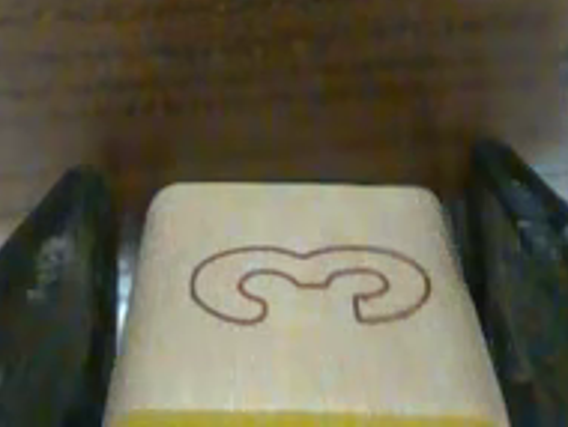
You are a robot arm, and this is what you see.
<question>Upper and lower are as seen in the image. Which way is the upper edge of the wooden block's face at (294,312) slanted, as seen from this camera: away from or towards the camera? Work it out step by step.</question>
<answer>Normal (right, down, forward): (0.02, -0.80, -0.60)
Result: away</answer>
